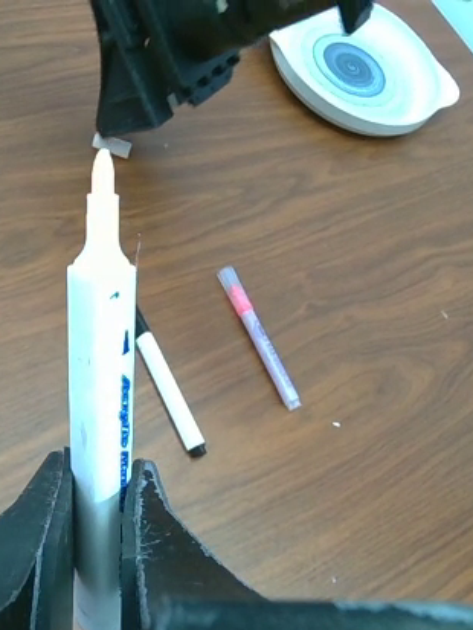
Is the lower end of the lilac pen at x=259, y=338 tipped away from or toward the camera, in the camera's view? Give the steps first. Ends: lower x=296, y=408; upper x=223, y=268
Axis, upper to lower (right, down, forward): x=0.44, y=0.85, z=-0.29
Result: toward
